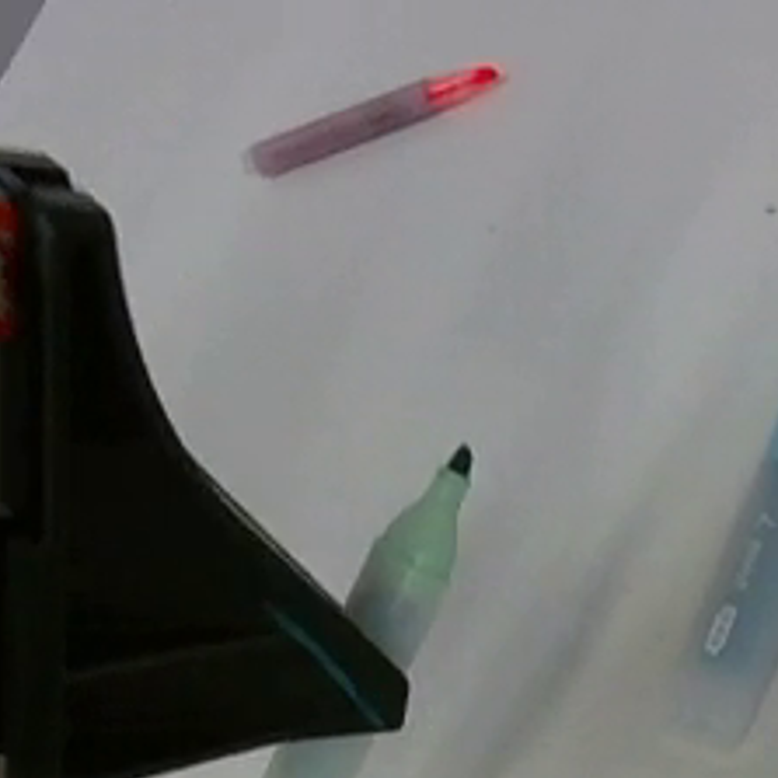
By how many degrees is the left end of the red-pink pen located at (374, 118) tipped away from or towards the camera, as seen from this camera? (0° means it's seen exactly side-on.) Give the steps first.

Ends: left (249, 165); right (502, 72)
Axis, right to left (right, down, forward): [-0.84, 0.20, 0.51]
Result: Away from the camera by 29°.

